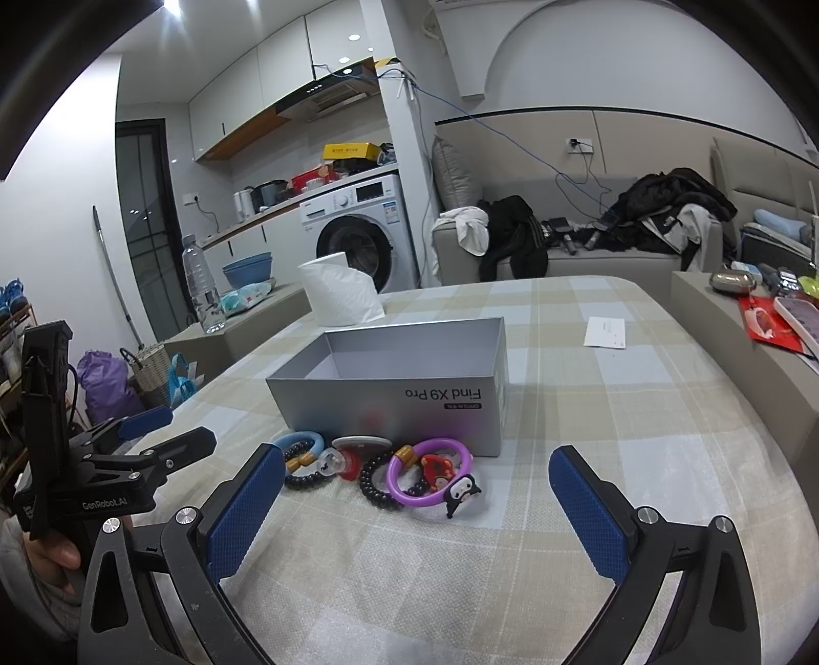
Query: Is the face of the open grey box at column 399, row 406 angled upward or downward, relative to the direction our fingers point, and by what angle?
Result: 14 degrees down
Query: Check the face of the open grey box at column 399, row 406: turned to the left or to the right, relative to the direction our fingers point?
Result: left
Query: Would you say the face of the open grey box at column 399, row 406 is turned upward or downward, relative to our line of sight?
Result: down
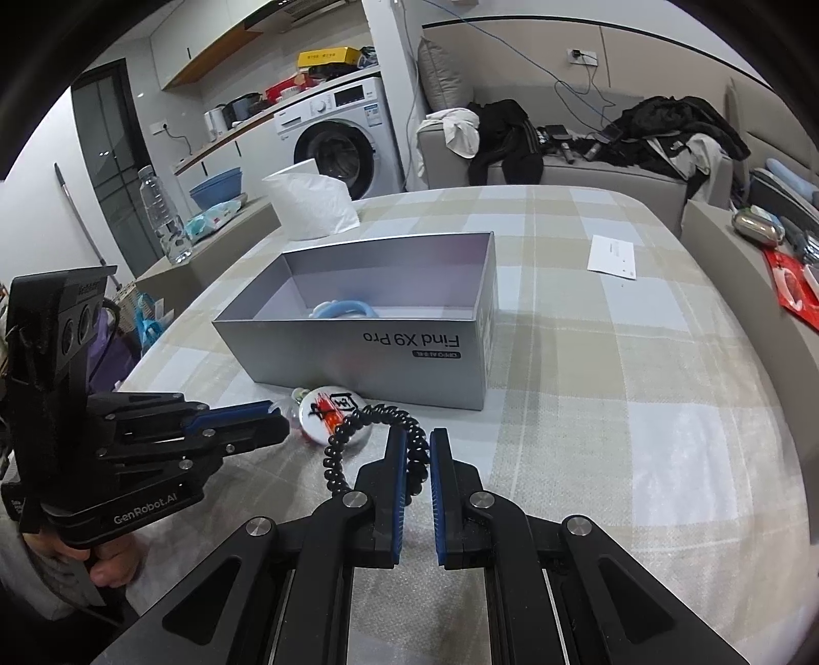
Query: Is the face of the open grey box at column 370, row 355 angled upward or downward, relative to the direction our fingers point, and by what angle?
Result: 32 degrees down
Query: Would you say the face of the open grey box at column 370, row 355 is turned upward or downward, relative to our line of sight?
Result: down
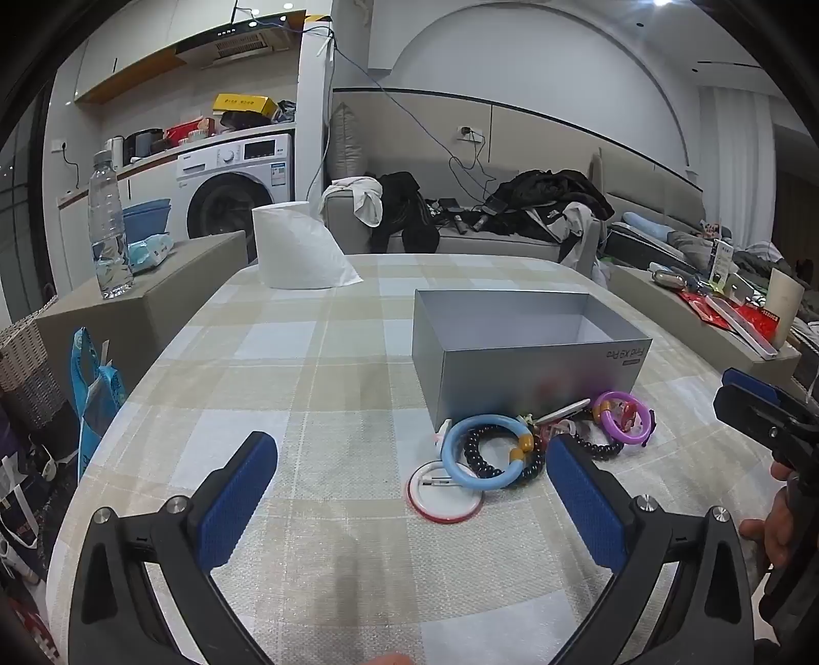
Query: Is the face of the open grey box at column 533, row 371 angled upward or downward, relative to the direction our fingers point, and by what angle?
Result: 16 degrees down
